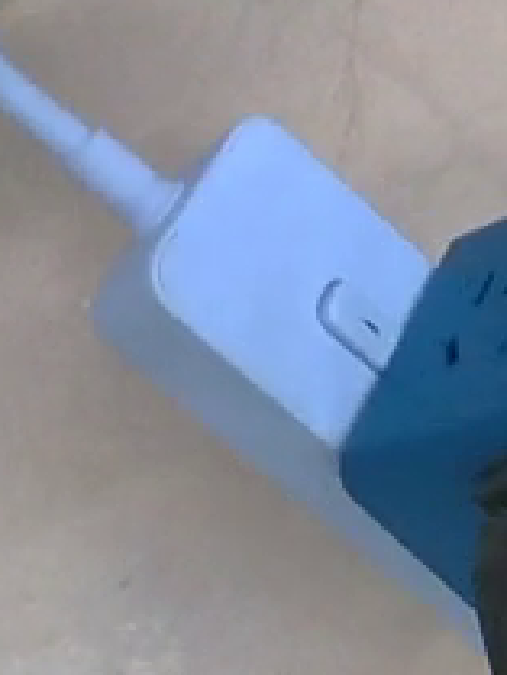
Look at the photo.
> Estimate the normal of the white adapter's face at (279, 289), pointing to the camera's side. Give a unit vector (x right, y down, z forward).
(0.42, -0.21, -0.88)
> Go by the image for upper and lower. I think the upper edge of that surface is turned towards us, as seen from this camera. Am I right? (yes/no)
No.
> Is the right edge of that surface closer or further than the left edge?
Further.
